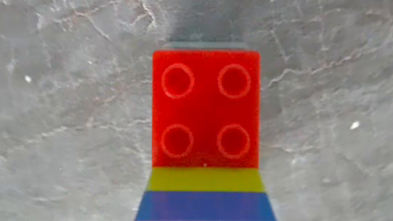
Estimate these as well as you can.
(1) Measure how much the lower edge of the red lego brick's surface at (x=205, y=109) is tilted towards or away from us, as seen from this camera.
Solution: 2 degrees away from us
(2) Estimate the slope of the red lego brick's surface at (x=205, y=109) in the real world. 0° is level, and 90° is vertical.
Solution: 9 degrees
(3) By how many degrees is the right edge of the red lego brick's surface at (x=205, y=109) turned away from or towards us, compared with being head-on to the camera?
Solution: 1 degree towards us
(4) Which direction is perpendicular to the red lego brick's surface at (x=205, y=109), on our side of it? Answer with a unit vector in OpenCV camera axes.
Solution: x=-0.03, y=0.04, z=-1.00
